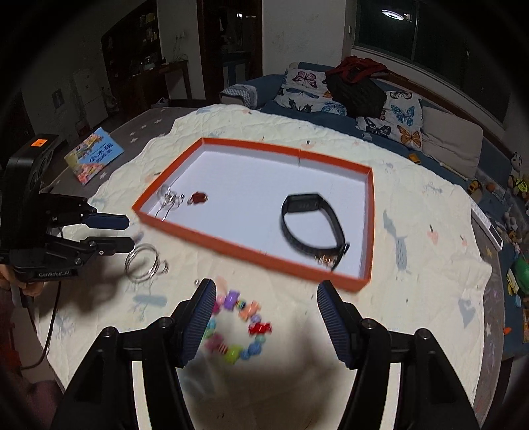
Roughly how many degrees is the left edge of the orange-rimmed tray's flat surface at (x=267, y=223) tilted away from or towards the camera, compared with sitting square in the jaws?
Away from the camera by 2°.
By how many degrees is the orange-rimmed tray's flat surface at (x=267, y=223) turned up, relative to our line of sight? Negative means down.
39
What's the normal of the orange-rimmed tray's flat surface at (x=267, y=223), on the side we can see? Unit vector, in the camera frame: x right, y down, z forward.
[-0.04, -0.65, -0.75]
